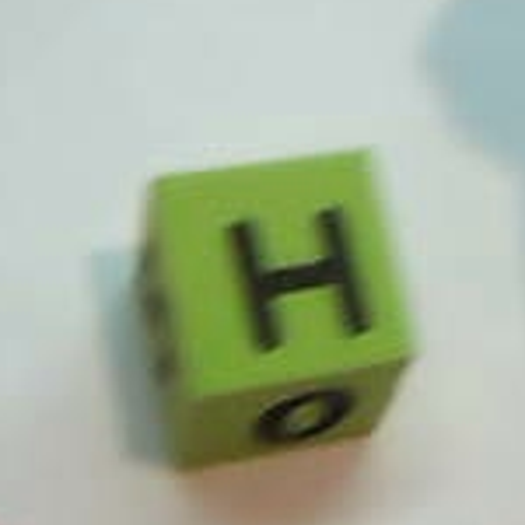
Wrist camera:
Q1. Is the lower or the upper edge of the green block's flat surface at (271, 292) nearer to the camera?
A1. The lower edge.

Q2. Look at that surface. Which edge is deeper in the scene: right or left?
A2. The right edge.

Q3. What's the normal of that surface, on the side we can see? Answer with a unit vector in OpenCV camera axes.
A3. [0.14, -0.41, -0.90]

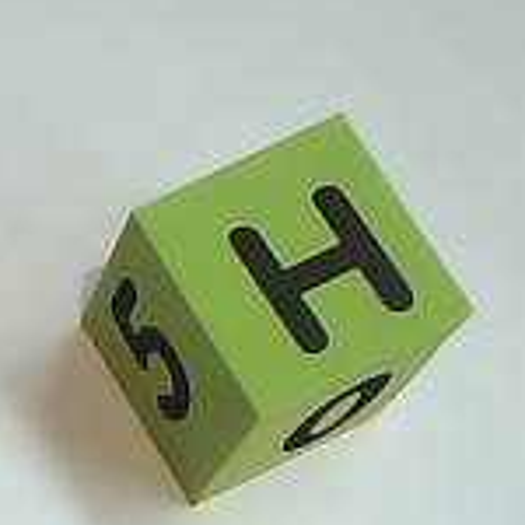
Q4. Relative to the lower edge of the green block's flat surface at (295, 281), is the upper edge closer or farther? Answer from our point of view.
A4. Farther.

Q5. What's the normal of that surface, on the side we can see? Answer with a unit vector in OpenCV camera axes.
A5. [0.29, -0.45, -0.84]

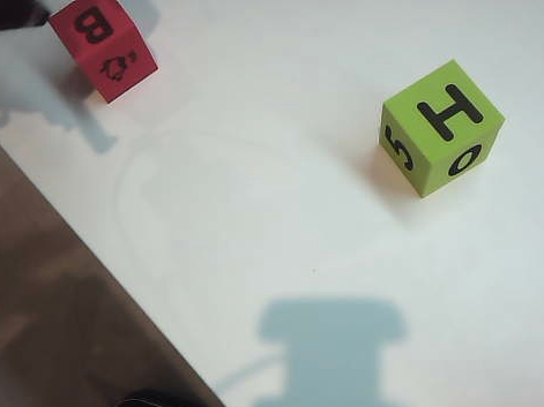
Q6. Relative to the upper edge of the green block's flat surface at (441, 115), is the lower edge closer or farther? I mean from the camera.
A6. Closer.

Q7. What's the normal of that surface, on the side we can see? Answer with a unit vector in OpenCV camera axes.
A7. [-0.15, -0.36, -0.92]

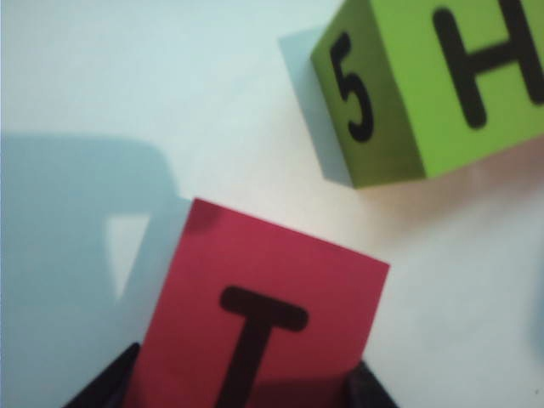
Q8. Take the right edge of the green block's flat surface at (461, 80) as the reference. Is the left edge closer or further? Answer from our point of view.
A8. Closer.

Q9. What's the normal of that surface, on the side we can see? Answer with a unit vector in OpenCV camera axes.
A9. [0.15, 0.00, -0.99]

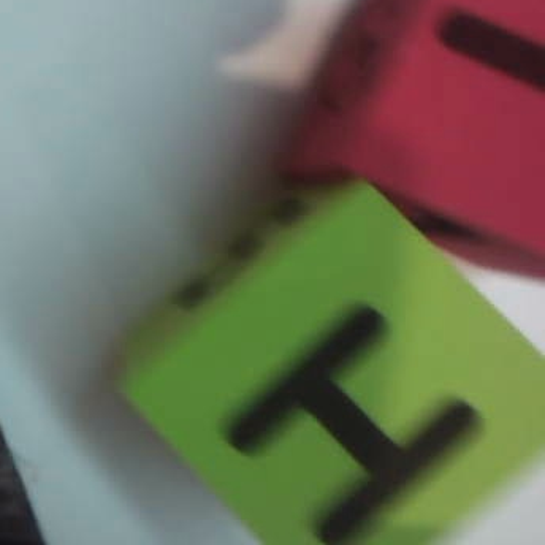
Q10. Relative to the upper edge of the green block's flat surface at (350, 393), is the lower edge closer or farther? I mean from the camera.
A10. Farther.

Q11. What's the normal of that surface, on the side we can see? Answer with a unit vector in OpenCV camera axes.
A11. [0.19, 0.10, -0.98]

